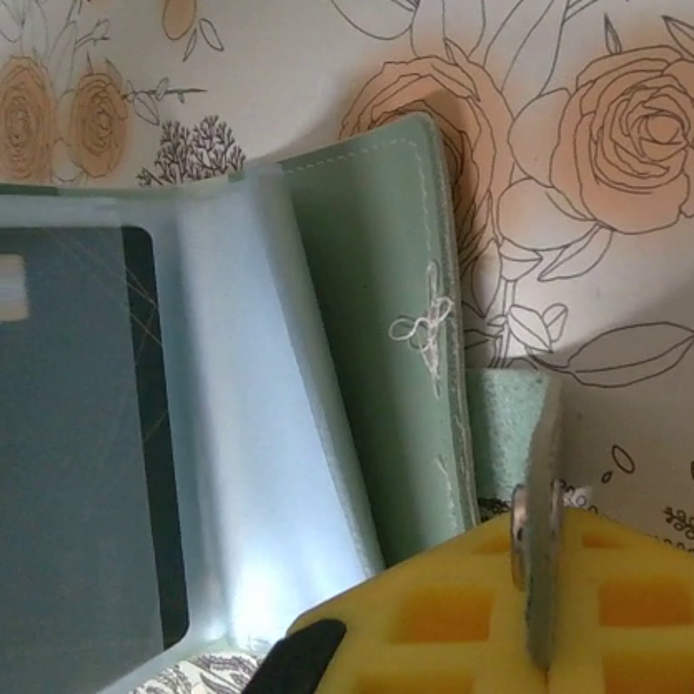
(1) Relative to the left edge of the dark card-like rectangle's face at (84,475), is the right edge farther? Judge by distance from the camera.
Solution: yes
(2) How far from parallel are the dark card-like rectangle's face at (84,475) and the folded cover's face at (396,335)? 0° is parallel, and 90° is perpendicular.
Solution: 86 degrees
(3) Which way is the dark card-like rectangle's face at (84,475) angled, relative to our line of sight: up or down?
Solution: down
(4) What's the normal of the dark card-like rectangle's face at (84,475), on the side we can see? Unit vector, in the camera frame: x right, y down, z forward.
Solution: x=0.64, y=0.09, z=-0.77
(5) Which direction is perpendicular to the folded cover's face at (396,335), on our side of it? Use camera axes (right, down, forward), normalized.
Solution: x=-0.73, y=0.15, z=-0.67
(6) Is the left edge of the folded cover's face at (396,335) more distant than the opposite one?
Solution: yes
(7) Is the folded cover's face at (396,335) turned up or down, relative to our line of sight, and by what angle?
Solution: down by 10 degrees
